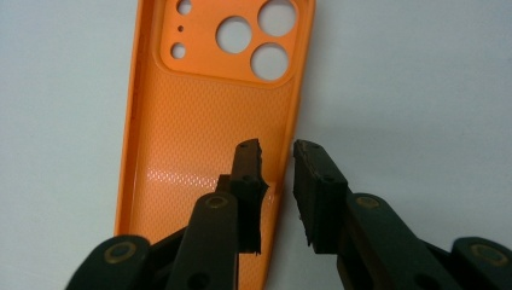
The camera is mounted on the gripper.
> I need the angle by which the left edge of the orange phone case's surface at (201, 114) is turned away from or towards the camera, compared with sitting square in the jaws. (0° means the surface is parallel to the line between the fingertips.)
away by 10 deg
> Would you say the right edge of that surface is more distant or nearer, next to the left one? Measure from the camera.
nearer
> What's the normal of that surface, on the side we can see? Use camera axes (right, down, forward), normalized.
(-0.16, 0.08, -0.98)
